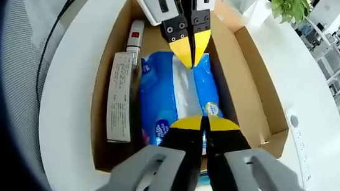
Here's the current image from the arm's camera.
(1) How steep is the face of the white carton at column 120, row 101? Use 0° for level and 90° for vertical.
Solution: 3 degrees.
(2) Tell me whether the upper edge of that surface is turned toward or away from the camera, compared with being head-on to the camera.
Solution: Away from the camera.
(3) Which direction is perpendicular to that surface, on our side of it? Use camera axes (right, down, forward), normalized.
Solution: (0.20, -0.36, -0.91)
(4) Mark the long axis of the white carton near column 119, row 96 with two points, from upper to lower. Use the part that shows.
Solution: column 125, row 51 and column 119, row 142
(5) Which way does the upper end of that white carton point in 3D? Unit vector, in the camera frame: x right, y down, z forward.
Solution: (-0.07, -0.93, 0.35)
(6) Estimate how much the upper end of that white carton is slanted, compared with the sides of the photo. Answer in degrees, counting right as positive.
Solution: 4
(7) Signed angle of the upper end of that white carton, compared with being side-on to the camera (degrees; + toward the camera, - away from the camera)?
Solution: -21
